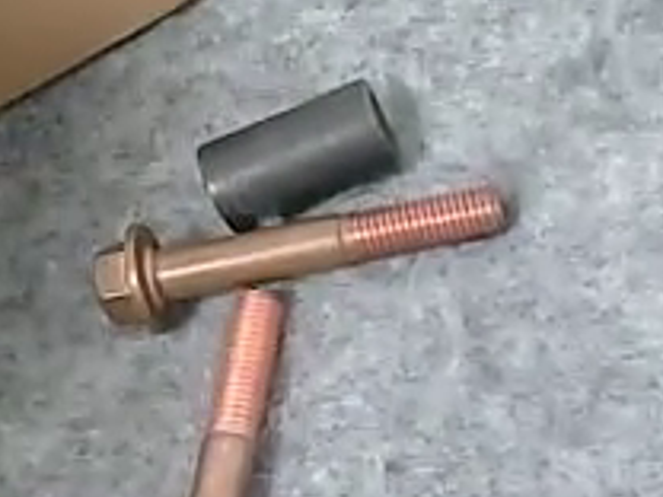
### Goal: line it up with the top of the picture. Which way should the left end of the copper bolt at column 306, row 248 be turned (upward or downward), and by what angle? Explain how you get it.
Ends: left column 96, row 291; right column 509, row 206
Result: turn it up by 12°

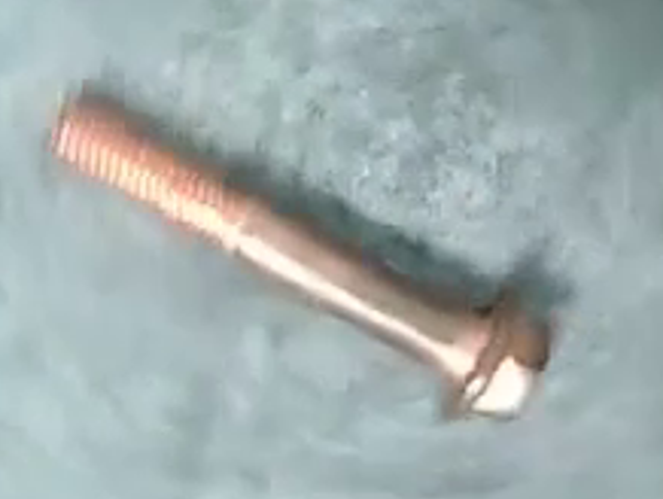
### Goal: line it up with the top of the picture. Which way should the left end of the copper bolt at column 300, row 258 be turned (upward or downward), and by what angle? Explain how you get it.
Ends: left column 56, row 121; right column 533, row 389
Result: turn it down by 29°

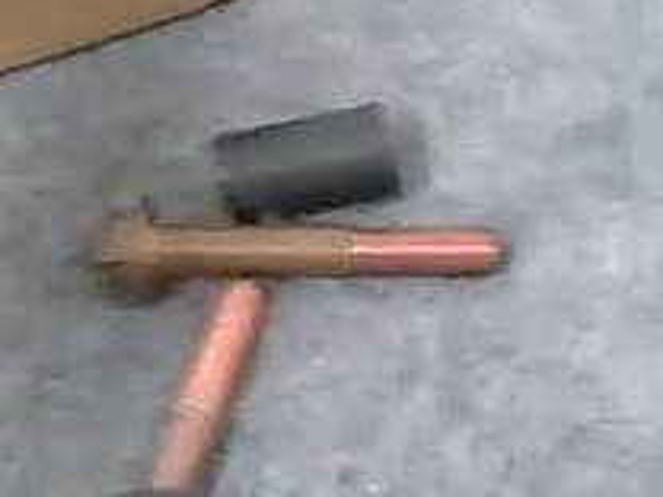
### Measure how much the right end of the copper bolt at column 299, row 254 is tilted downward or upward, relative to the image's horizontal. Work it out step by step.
Ends: right column 505, row 252; left column 96, row 256
Result: up by 1°

